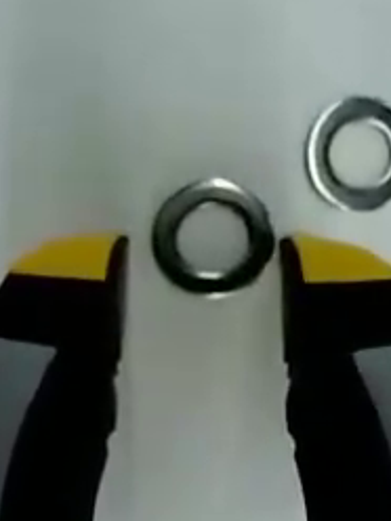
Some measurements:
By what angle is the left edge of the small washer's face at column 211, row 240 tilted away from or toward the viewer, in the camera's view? 2 deg toward the viewer
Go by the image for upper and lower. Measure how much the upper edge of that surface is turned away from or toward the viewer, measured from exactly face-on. 8 deg toward the viewer
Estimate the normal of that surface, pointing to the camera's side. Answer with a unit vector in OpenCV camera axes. (-0.01, 0.18, -0.98)
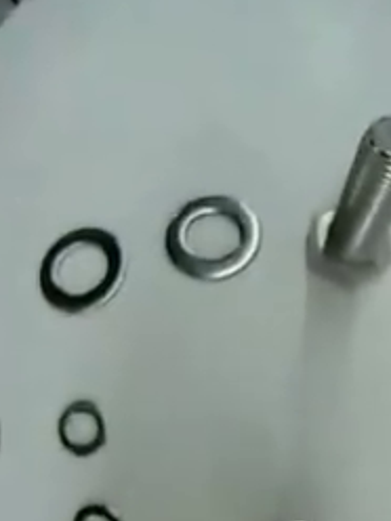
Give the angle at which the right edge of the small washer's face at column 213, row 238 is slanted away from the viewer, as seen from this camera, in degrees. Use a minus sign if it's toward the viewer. -4
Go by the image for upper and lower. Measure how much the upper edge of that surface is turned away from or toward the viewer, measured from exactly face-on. 30 deg away from the viewer
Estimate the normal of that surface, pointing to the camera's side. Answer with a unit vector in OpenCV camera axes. (-0.09, -0.45, -0.89)
